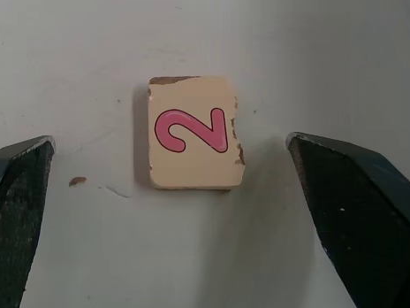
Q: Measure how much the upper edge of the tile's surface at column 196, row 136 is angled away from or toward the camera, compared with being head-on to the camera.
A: 17 degrees away from the camera
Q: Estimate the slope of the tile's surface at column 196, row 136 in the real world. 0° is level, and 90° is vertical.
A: 5 degrees
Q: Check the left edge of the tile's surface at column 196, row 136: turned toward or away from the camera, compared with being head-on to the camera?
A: toward the camera
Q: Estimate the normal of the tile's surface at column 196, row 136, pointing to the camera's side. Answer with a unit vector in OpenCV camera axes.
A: (0.17, -0.24, -0.95)
